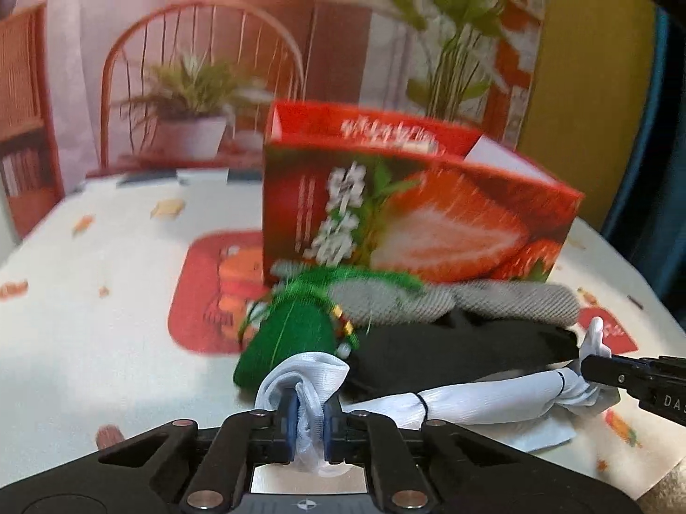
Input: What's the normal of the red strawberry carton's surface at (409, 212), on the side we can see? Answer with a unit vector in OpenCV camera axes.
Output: (0.14, 0.53, -0.84)
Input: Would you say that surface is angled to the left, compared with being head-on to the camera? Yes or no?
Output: No
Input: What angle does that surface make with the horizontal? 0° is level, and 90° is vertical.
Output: 89°
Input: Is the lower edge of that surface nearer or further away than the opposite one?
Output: Further away
